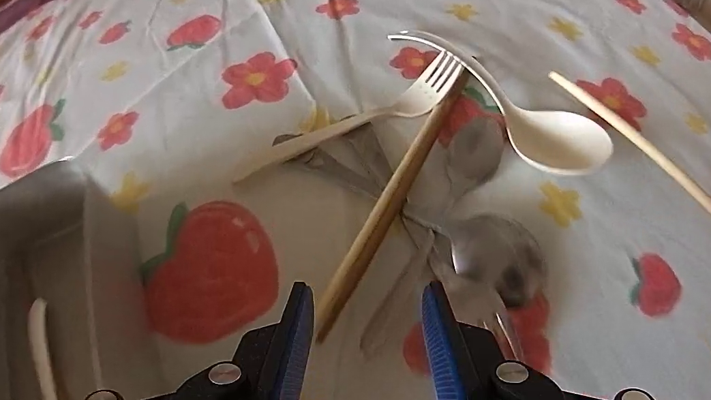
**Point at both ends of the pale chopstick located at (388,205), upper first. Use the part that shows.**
(464,70) and (311,338)

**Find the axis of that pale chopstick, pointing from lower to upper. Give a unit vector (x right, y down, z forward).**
[0.48, -0.78, 0.39]

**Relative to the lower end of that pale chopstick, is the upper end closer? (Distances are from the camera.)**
no

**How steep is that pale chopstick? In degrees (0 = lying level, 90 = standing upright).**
2 deg

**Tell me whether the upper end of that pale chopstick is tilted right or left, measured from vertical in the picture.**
right

